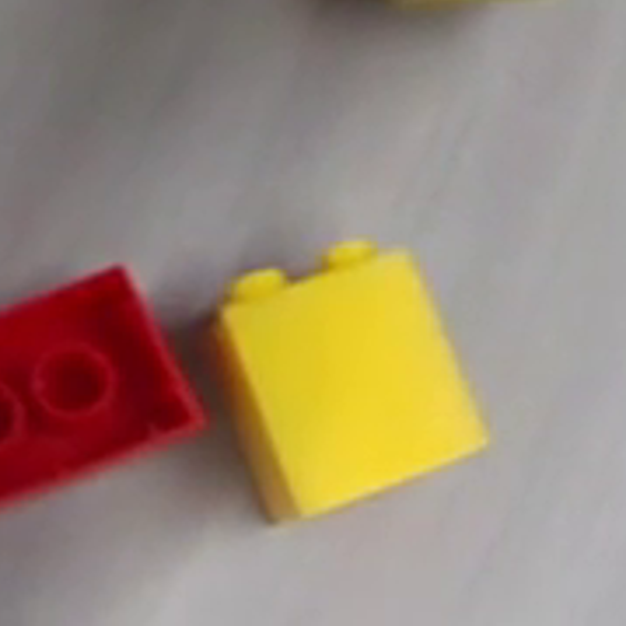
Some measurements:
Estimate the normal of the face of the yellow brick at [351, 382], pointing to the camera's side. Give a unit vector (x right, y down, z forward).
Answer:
[0.15, -0.19, -0.97]
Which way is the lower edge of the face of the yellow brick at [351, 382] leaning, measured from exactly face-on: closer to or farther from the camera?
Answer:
closer
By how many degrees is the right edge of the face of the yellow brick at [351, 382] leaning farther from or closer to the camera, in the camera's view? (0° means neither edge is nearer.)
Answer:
10 degrees farther
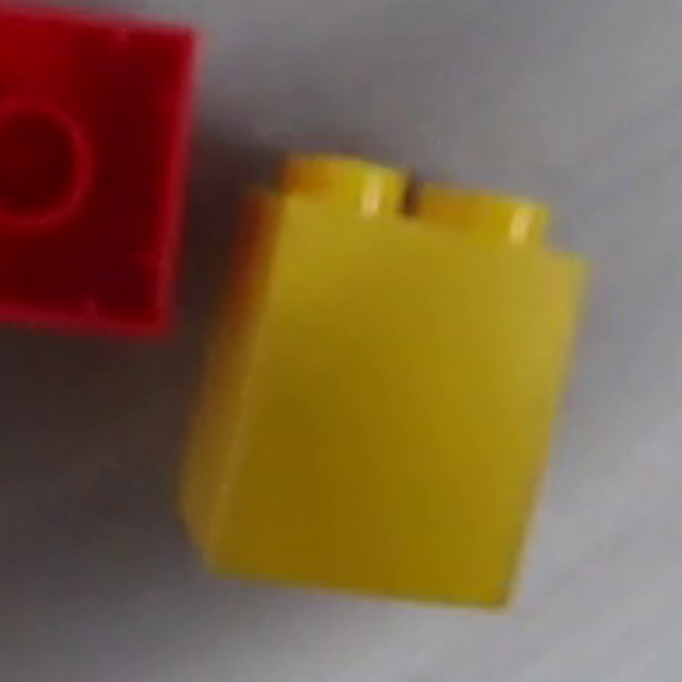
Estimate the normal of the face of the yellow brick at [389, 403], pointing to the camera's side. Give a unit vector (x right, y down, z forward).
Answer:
[0.20, 0.14, -0.97]
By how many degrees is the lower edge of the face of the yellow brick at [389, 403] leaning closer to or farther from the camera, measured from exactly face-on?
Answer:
10 degrees farther
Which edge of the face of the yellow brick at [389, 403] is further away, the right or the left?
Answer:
right
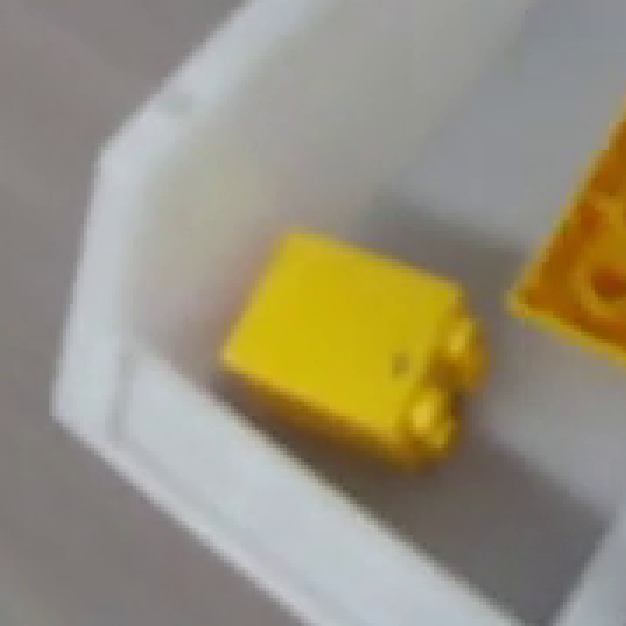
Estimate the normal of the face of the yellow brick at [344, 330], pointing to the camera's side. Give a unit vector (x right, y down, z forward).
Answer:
[-0.19, -0.33, -0.93]
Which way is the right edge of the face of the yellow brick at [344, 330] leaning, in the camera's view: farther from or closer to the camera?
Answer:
closer
